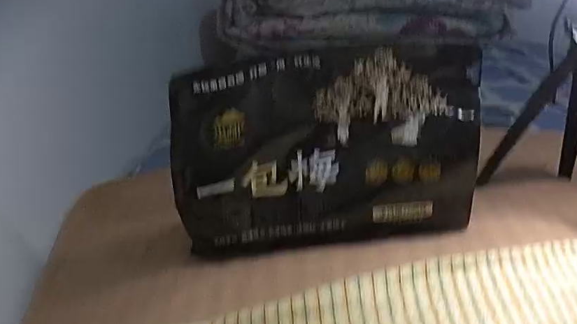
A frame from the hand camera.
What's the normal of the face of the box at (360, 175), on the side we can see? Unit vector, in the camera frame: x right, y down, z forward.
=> [-0.17, 0.06, -0.98]
